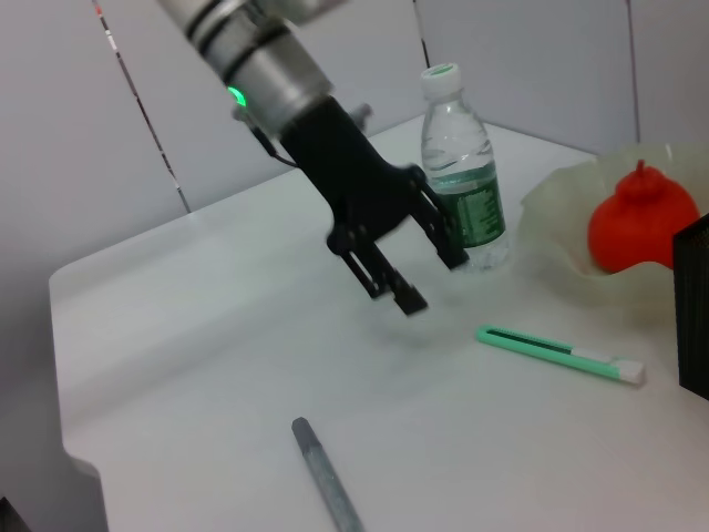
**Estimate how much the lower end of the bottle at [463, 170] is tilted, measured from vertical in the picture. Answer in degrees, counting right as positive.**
16

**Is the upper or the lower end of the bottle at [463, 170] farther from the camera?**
lower

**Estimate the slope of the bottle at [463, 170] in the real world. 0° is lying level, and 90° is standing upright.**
83°

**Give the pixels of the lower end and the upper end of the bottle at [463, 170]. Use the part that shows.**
[492, 268] and [433, 67]

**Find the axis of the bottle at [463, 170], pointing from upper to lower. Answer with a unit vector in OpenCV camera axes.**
[0.33, 0.87, 0.37]

